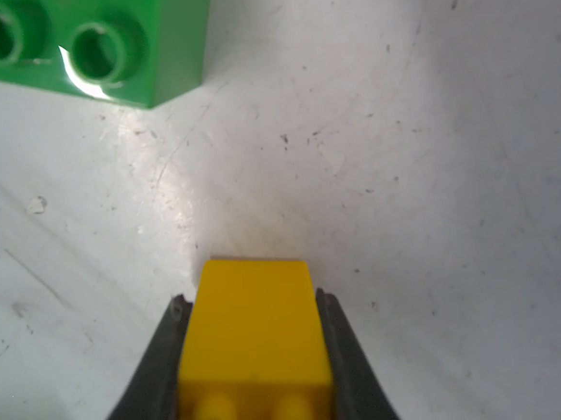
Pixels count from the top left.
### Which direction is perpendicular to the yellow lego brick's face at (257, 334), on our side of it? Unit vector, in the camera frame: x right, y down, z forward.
x=0.06, y=-0.88, z=-0.47

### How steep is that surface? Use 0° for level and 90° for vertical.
88 degrees.

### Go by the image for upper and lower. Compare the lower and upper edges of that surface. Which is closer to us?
The lower edge.

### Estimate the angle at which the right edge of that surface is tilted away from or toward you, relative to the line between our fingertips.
Away from me by 1 degree.

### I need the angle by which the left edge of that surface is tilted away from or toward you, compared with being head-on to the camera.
Toward me by 3 degrees.

